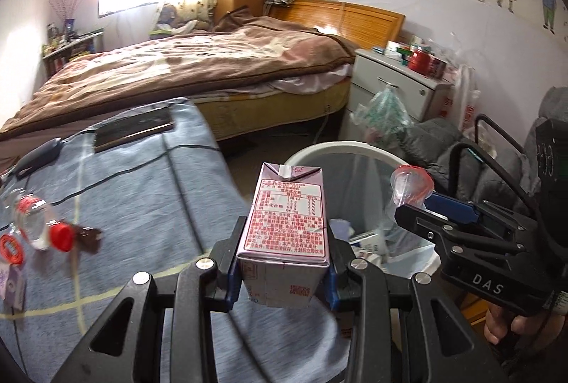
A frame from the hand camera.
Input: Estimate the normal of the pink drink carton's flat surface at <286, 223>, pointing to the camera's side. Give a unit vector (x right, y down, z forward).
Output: x=0.07, y=-0.75, z=-0.66
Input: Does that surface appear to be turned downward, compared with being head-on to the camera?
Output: no
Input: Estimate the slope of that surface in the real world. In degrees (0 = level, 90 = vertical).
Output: 9°
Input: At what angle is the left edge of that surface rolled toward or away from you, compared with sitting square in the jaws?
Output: toward me by 3°
